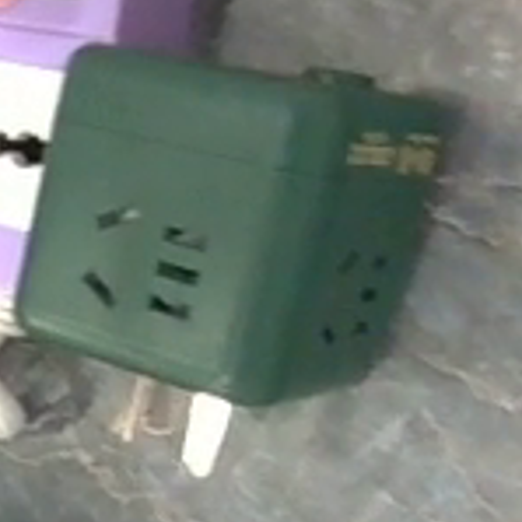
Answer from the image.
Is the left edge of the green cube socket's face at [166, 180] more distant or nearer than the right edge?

More distant.

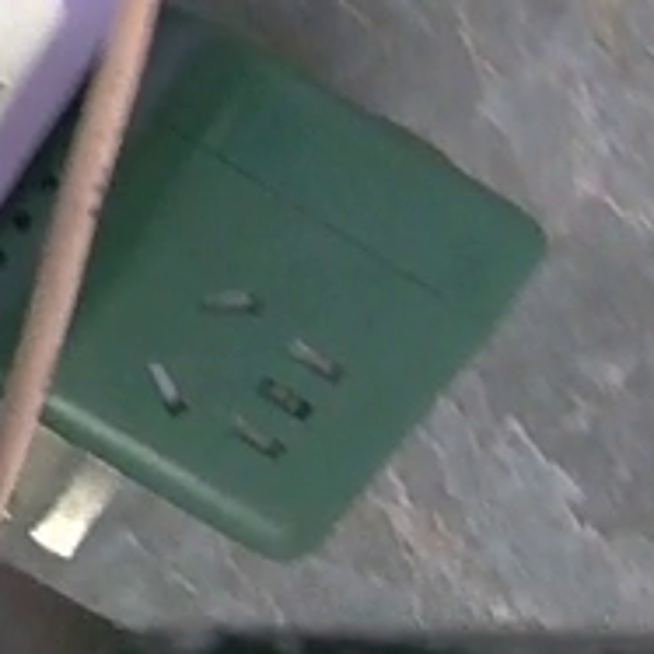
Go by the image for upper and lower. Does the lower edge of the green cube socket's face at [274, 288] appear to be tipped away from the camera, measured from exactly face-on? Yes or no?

Yes.

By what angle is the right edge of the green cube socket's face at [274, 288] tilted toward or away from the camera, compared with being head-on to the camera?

24° away from the camera.

